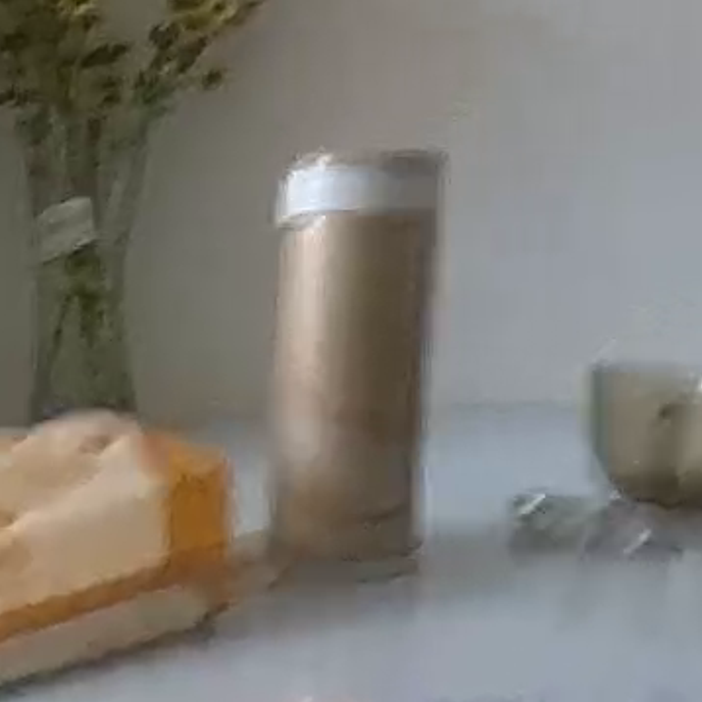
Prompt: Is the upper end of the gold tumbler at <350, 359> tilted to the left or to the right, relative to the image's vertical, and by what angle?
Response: Right by 4 deg.

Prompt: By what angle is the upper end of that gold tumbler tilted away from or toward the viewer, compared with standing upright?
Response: Away by 1 deg.

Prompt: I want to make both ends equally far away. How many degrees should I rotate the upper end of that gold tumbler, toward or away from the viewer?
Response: Turn it away from the viewer by 4 deg.

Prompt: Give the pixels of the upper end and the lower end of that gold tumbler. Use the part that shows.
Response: <368, 152> and <342, 569>

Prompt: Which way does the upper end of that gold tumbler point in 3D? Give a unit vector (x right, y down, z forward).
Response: (0.02, -1.00, -0.07)

